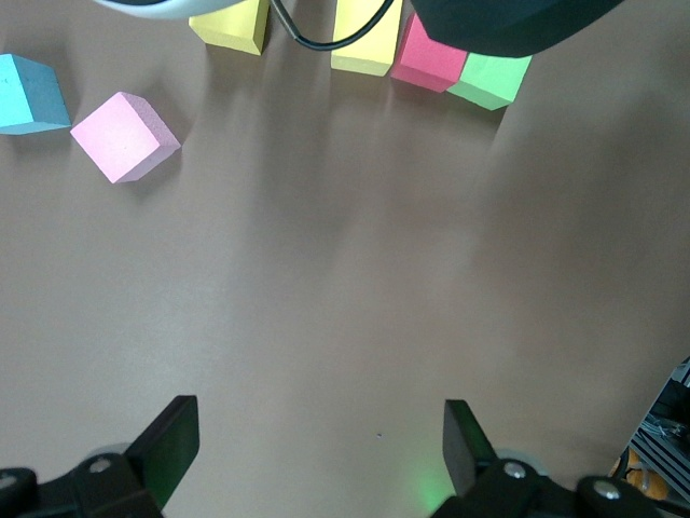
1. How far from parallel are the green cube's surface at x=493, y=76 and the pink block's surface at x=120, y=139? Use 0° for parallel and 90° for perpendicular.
2 degrees
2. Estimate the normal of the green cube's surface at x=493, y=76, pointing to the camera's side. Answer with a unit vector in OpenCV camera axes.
x=0.02, y=0.26, z=-0.97
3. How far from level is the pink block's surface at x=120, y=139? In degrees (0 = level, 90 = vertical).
0 degrees
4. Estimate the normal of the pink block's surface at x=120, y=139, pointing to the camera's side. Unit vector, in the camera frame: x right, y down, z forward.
x=0.06, y=0.24, z=-0.97
